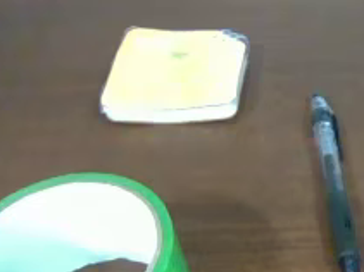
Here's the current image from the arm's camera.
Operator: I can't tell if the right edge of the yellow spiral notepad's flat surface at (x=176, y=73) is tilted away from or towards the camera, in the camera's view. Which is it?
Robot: Towards.
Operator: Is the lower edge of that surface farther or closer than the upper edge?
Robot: Closer.
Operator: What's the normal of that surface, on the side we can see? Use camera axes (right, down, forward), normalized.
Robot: (-0.22, -0.76, -0.61)
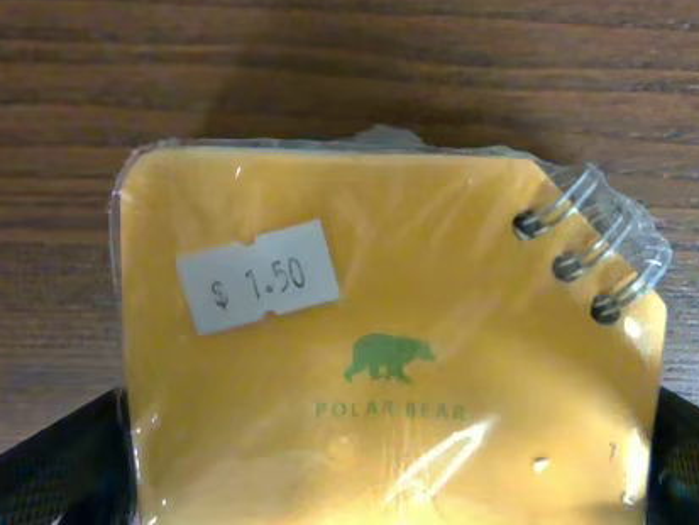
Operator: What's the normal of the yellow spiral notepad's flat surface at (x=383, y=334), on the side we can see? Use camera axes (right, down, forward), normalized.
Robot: (-0.05, 0.19, -0.98)
